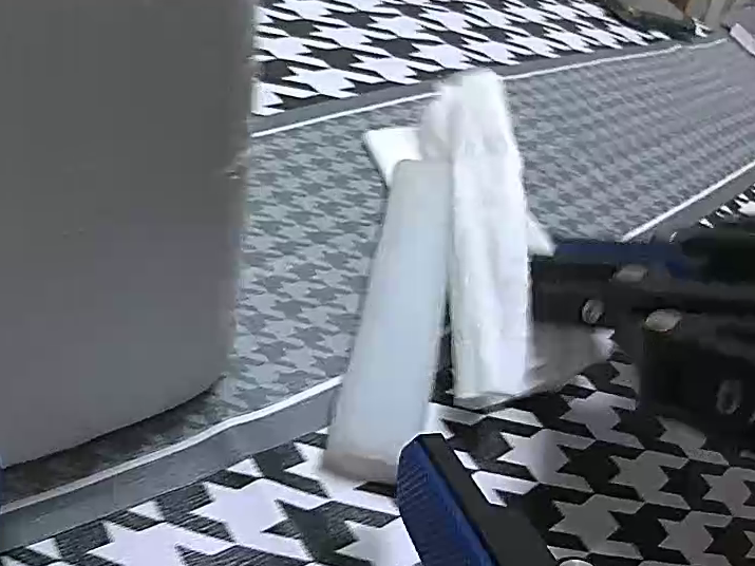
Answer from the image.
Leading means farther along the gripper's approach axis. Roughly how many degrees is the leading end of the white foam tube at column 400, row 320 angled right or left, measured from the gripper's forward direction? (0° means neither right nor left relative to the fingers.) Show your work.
Ends: upper column 427, row 158; lower column 364, row 481
Axis, lower to upper (right, down, forward): x=0.16, y=-0.72, z=0.67
Fingers: x=-0.27, y=-0.28, z=0.92
Result: right by 24 deg
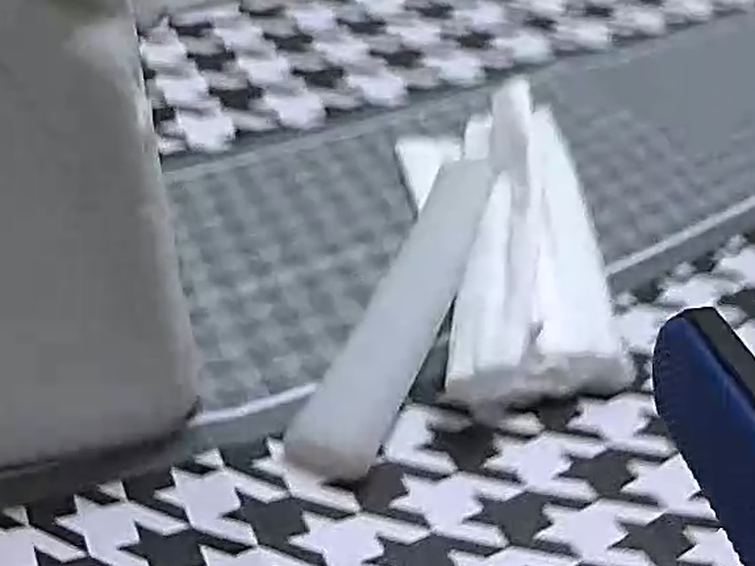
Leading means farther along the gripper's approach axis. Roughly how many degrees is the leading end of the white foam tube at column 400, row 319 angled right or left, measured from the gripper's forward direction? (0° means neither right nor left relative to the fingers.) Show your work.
Ends: upper column 478, row 159; lower column 317, row 476
Axis, lower to upper (right, down, forward): x=0.38, y=-0.70, z=0.61
Fingers: x=-0.08, y=-0.50, z=0.87
Result: right by 27 deg
